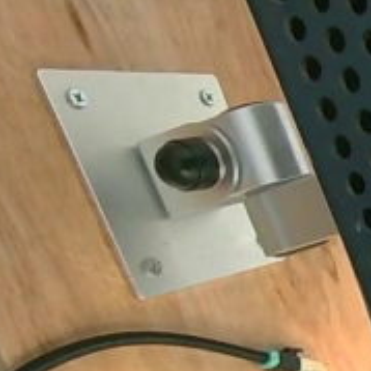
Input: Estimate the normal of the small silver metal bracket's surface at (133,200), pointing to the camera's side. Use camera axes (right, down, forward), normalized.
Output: [0.65, -0.29, -0.70]
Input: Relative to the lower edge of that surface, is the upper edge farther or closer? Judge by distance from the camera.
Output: farther
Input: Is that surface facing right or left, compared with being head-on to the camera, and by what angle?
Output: right by 40°
